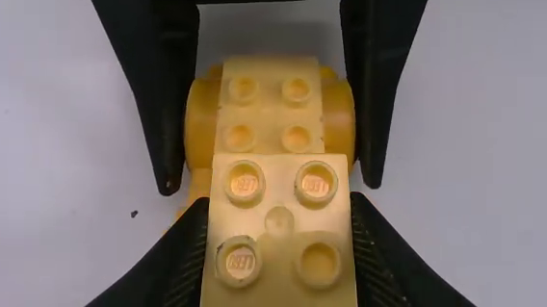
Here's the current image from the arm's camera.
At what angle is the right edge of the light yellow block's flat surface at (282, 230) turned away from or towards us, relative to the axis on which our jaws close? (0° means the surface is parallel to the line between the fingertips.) towards us by 1 deg
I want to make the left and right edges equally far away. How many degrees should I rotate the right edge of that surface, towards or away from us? turn it away from us by 1 deg
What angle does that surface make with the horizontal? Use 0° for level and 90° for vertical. 4 deg
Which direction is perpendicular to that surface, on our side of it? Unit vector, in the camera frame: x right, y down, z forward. x=-0.04, y=-0.31, z=-0.95
